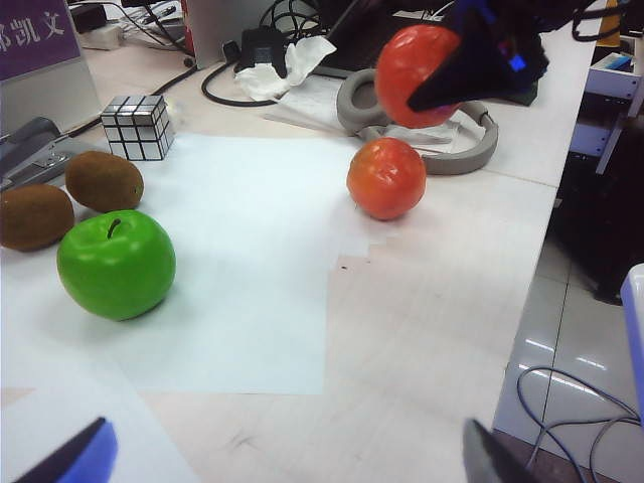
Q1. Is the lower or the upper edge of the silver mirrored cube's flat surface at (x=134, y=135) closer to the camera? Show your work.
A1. Normal (right, down, forward): x=0.03, y=0.61, z=-0.79
Result: Upper

